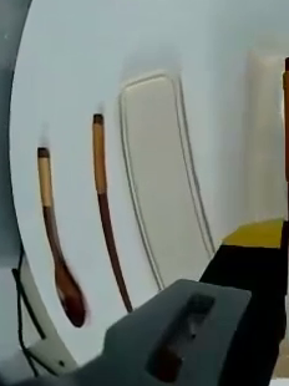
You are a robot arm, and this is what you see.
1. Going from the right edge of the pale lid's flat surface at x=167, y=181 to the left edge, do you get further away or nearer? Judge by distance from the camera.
further away
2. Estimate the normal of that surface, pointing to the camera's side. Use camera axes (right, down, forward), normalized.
x=-0.53, y=0.13, z=-0.84
